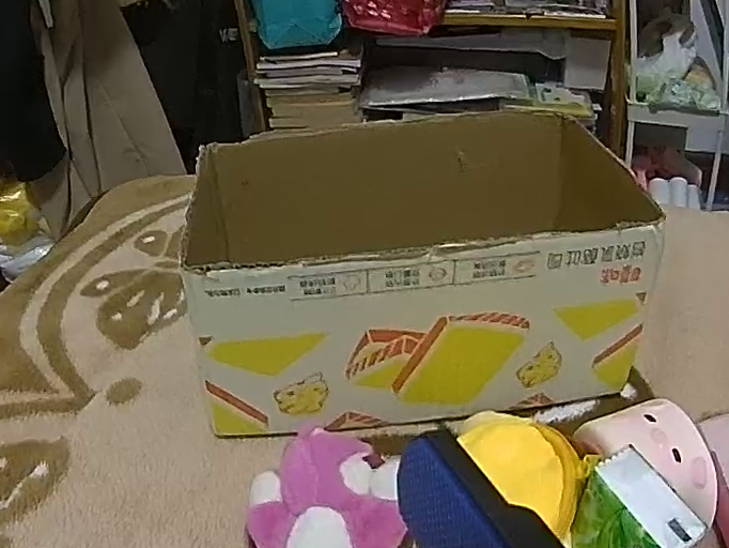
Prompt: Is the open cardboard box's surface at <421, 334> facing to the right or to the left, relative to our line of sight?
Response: Right

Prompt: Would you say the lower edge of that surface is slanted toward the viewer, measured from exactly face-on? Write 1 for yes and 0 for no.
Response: 0

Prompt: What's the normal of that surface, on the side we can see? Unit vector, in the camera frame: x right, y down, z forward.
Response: [0.13, 0.58, -0.80]

